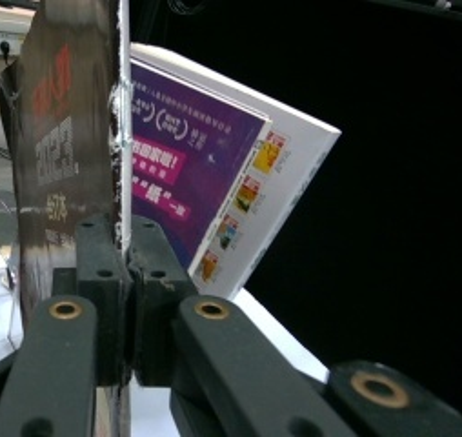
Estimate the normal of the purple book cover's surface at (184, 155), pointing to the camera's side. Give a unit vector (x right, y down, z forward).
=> [-0.52, 0.06, -0.85]
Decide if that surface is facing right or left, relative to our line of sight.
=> Left
